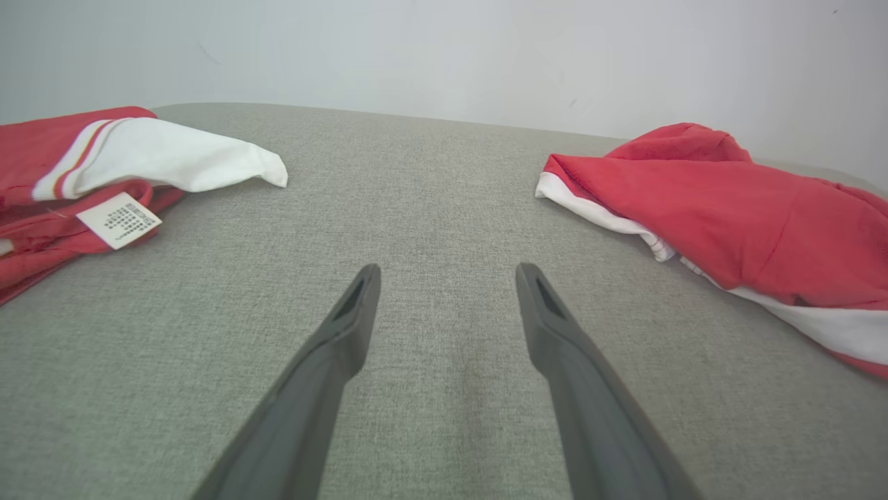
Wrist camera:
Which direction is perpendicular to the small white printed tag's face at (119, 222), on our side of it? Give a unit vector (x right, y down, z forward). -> x=0.32, y=-0.54, z=-0.78
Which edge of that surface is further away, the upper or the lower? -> the upper edge
